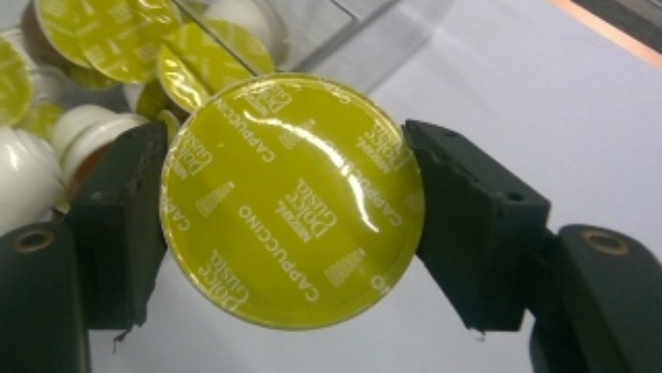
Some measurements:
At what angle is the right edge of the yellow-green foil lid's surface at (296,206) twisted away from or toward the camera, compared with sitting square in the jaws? 0 degrees.
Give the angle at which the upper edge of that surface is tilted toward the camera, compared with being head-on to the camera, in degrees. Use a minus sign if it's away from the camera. -6
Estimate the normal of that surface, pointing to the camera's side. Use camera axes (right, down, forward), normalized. x=0.19, y=-0.15, z=-0.97
